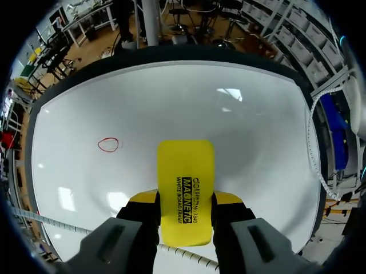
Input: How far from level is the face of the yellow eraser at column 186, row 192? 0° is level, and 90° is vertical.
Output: 2 degrees
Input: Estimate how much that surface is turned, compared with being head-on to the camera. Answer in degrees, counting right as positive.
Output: 3
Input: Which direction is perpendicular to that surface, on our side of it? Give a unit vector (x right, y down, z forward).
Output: x=0.02, y=-0.22, z=-0.97
